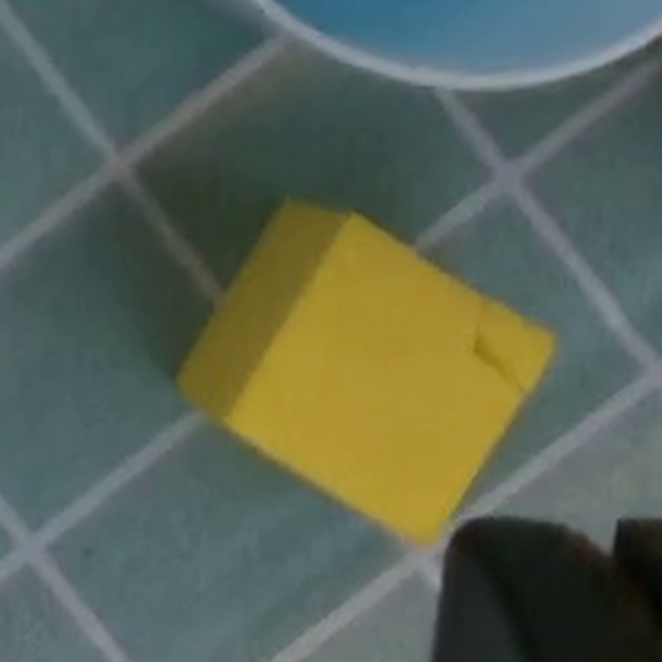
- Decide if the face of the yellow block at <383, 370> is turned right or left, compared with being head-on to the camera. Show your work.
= Normal (right, down, forward): x=0.30, y=0.08, z=-0.95
Result: right
